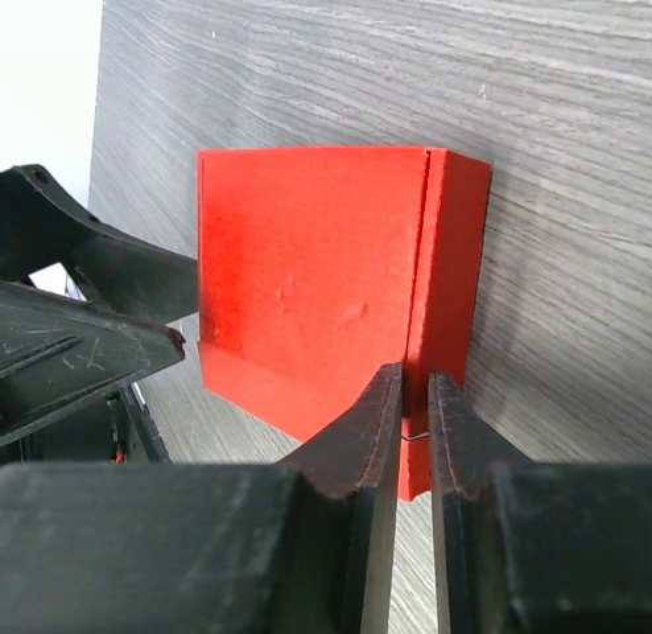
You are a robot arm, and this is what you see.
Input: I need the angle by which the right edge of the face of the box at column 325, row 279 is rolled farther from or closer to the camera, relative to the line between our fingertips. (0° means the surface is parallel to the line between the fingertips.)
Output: closer by 40 degrees
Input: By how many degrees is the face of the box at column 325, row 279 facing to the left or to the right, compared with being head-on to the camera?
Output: left by 51 degrees
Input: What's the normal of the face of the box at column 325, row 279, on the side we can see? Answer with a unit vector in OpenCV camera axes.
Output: (-0.77, 0.10, -0.63)
